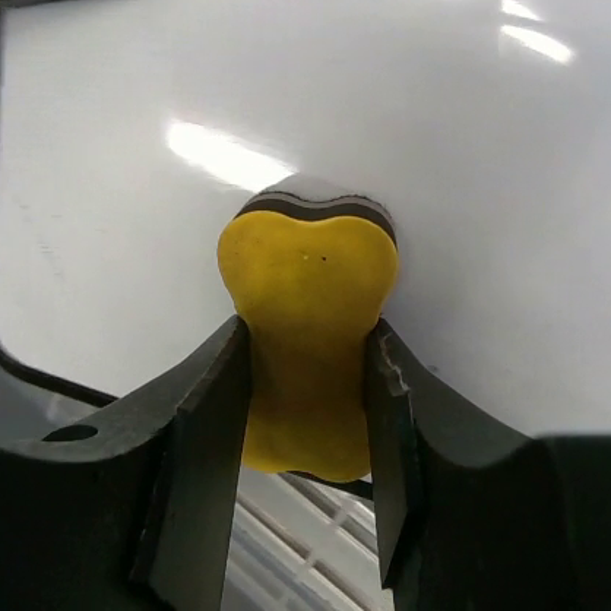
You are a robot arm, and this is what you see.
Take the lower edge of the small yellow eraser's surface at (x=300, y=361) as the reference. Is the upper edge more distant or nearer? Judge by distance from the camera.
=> Nearer.
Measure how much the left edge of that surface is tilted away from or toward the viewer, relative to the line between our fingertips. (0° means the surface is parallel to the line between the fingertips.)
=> Away by 3°.
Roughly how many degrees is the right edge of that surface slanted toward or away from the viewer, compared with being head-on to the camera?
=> Toward by 7°.
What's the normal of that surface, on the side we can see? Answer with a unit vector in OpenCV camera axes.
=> [-0.10, 0.51, -0.86]
